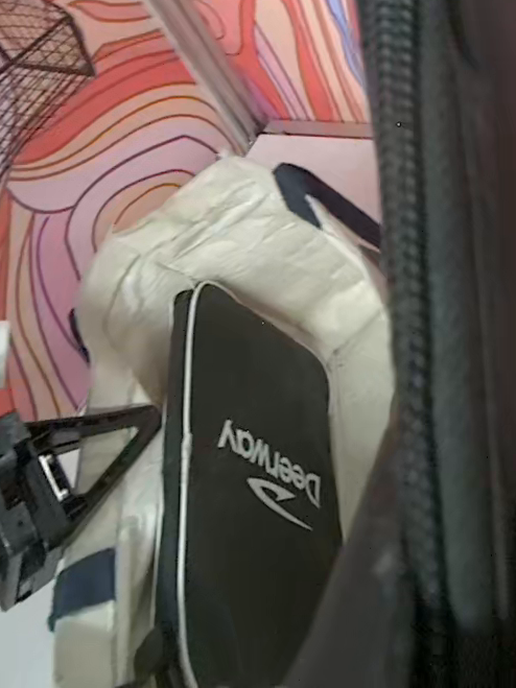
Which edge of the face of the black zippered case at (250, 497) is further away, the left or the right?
right

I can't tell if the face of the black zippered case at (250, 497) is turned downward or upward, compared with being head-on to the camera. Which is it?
up

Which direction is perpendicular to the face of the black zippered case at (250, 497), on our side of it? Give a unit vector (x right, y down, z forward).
x=0.68, y=-0.49, z=-0.54

